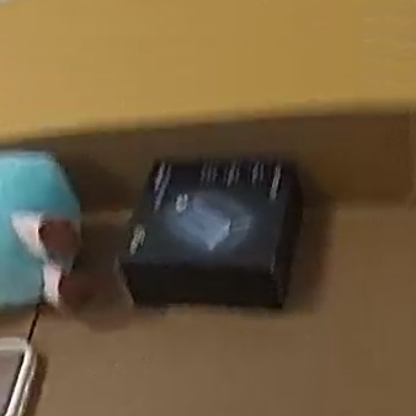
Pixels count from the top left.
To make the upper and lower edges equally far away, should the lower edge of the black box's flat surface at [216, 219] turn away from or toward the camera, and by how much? turn it away from the camera by 48°
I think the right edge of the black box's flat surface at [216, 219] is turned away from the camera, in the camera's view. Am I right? no
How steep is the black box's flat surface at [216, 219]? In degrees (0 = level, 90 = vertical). 2°
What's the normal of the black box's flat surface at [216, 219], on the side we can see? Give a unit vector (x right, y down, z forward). x=-0.18, y=-0.74, z=-0.65
